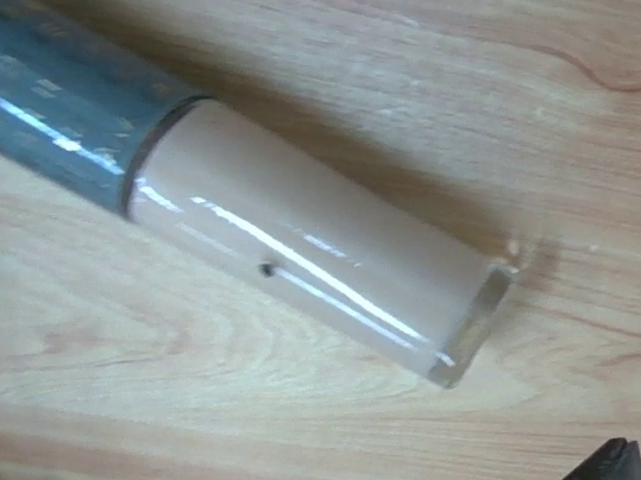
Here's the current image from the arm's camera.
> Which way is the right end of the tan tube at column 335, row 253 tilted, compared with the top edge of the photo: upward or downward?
down
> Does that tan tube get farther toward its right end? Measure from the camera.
no
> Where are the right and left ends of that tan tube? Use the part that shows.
column 486, row 337 and column 149, row 150
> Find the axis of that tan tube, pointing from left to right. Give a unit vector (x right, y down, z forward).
(0.85, 0.50, -0.19)
